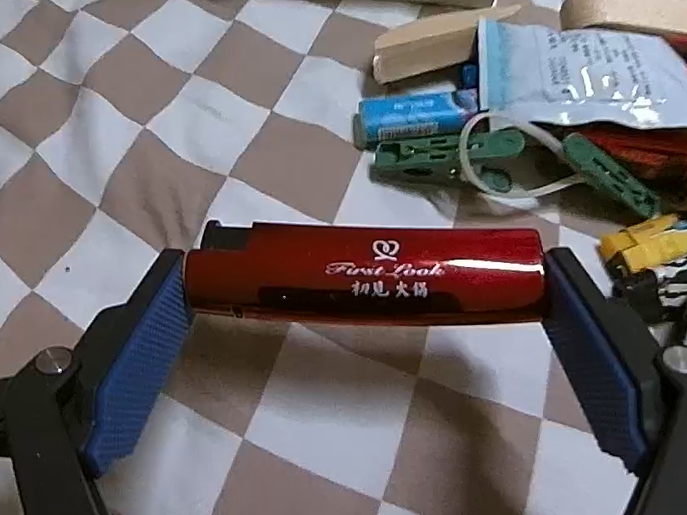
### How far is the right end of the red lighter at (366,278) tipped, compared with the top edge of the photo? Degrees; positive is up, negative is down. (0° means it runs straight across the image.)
-2

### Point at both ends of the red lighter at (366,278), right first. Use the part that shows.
(550,277) and (183,265)

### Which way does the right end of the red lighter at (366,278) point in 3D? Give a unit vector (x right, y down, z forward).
x=1.00, y=0.04, z=-0.02

